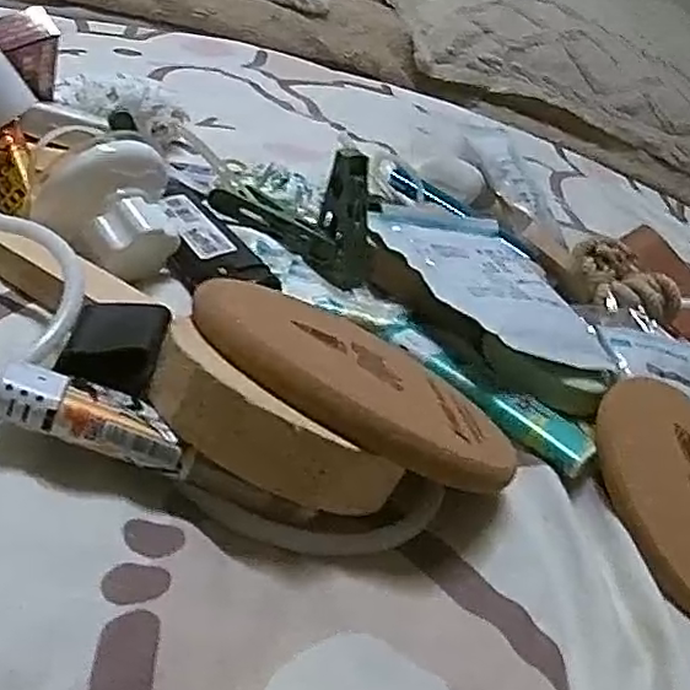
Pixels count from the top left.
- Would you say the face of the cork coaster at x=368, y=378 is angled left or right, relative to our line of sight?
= Right.
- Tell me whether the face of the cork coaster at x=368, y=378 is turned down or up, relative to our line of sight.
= Up.
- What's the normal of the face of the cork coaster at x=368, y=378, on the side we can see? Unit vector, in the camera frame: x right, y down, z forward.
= [0.47, -0.86, -0.21]
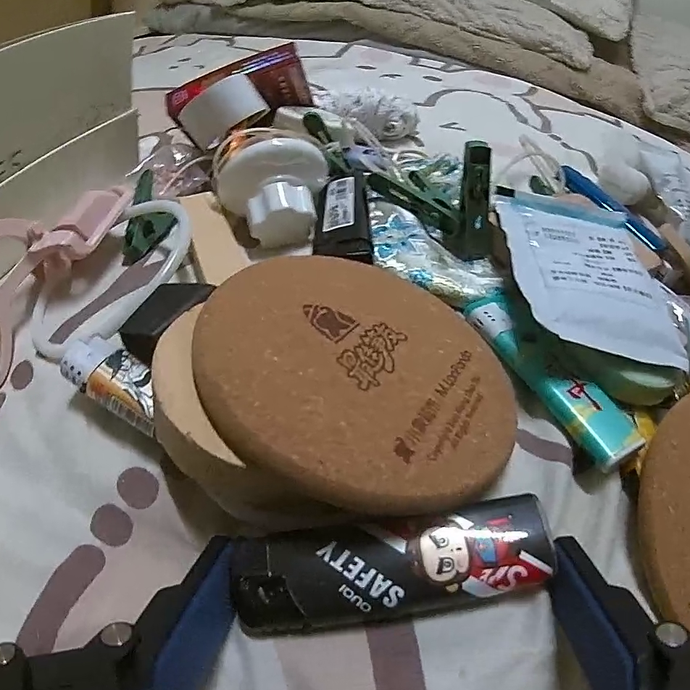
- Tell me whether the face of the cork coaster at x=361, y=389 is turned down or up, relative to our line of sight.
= Up.
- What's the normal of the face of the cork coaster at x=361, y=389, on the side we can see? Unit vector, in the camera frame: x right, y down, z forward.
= [0.30, -0.74, -0.61]
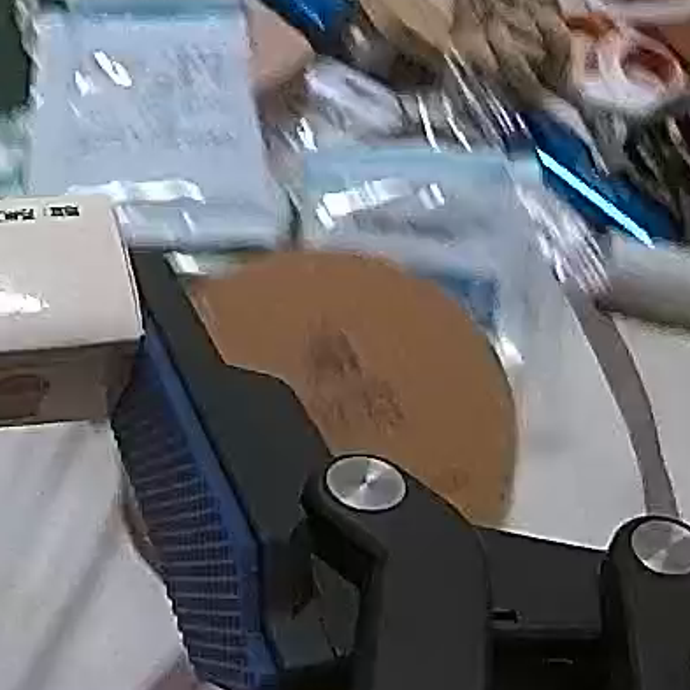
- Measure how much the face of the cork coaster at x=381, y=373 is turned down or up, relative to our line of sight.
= 21° up.
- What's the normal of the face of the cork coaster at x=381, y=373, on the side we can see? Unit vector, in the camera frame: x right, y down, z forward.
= [0.18, -0.38, -0.91]
